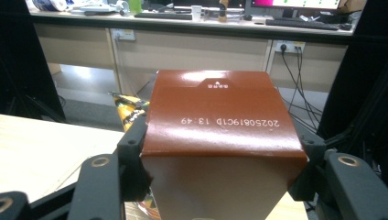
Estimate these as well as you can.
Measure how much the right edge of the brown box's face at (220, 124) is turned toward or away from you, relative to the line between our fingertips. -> 0 degrees
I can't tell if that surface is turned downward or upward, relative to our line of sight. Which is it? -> up
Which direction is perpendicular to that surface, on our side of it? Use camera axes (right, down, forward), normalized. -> (0.01, -0.71, -0.70)
